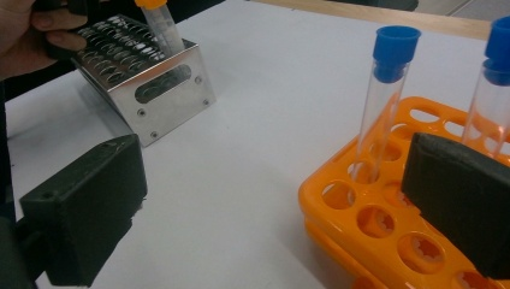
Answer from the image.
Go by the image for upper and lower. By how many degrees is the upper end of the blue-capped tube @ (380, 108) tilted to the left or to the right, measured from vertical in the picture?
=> 13° to the right.
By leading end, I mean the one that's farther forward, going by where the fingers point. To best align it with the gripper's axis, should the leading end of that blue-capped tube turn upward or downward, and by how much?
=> Turn it 68° upward.
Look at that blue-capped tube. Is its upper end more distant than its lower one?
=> Nope.
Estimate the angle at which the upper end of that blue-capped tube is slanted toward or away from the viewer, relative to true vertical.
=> 6° away from the viewer.
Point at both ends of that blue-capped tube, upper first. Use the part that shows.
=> (399, 25) and (362, 182)
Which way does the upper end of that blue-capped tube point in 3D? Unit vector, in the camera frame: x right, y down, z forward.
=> x=-0.11, y=-0.76, z=-0.64
